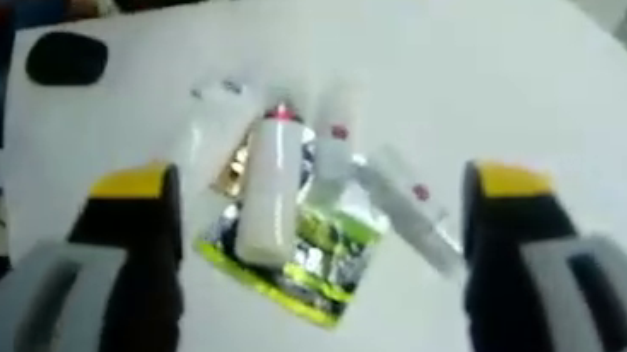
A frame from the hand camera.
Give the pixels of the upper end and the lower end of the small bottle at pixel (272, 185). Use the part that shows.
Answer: (281, 102) and (265, 266)
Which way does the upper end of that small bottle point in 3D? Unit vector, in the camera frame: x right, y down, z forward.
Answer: [0.02, -0.84, 0.54]
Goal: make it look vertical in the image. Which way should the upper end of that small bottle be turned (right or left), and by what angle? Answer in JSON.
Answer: {"turn": "left", "degrees": 6}
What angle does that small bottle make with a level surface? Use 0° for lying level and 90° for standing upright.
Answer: 3 degrees
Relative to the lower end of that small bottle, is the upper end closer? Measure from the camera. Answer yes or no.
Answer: No
